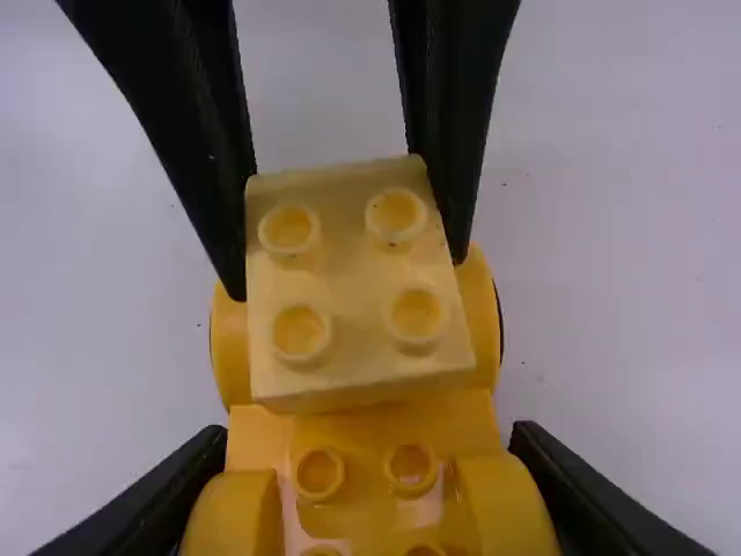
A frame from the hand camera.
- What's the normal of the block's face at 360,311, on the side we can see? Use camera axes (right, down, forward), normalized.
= (0.00, -0.25, -0.97)
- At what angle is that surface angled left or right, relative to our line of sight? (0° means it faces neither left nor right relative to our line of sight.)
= left by 1 degree
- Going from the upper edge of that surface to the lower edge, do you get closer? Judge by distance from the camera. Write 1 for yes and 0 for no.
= 1
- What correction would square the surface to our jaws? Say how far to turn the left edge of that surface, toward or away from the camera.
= turn it away from the camera by 1 degree
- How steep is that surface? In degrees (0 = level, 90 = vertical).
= 18 degrees
